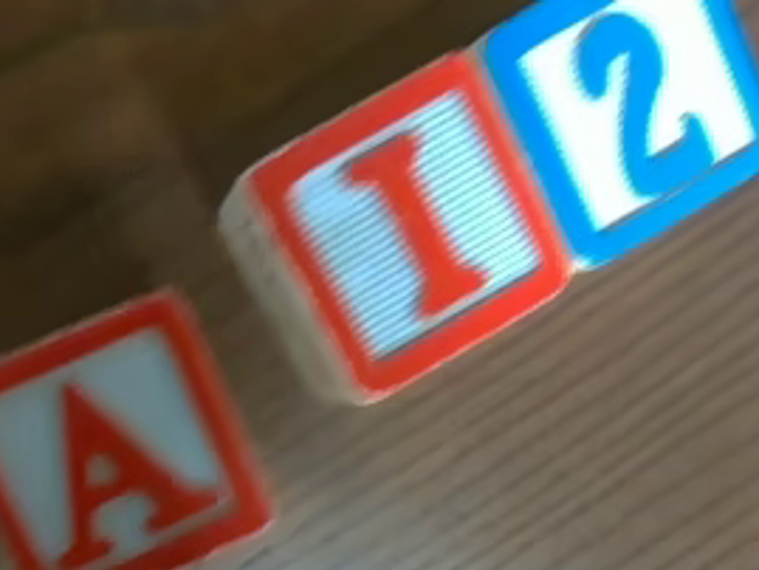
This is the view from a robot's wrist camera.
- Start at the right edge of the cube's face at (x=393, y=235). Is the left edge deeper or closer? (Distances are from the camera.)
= Closer.
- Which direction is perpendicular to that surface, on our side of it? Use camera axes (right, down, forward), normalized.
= x=0.25, y=-0.06, z=-0.97
